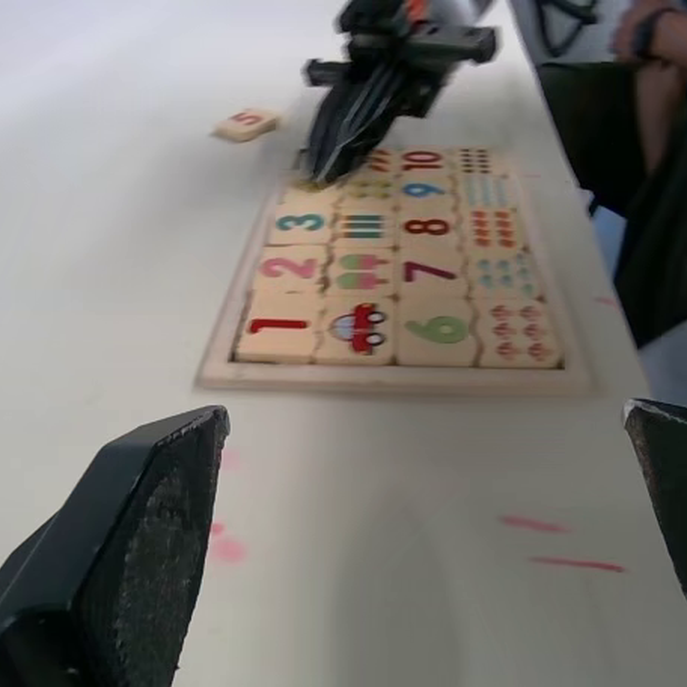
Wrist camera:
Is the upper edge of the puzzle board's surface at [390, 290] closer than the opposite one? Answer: nope
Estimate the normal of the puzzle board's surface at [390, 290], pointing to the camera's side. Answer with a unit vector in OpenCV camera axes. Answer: (-0.04, -0.75, -0.66)
